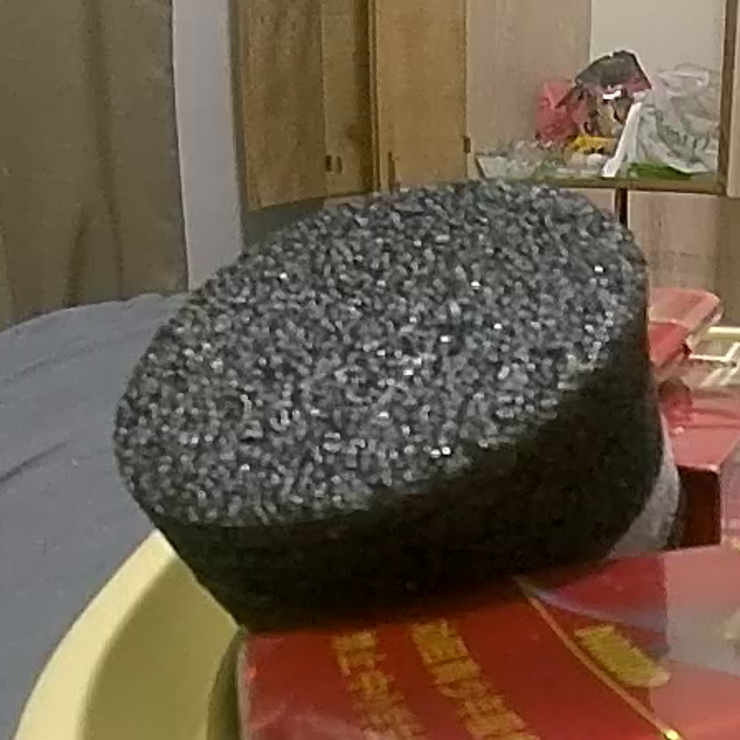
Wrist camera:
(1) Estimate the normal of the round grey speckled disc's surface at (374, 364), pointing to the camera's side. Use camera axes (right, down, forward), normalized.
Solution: [-0.33, -0.62, -0.71]
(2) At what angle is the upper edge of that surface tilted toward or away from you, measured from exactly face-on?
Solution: Away by 41 degrees
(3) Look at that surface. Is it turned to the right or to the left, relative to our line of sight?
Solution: Left
